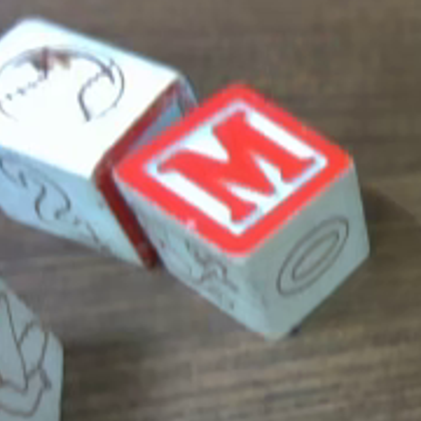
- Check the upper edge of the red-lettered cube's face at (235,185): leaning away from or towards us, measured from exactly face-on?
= Away.
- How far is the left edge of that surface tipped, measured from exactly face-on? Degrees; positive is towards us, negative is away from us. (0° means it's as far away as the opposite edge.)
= -14
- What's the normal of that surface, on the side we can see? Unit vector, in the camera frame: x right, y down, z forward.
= (-0.22, -0.59, -0.77)
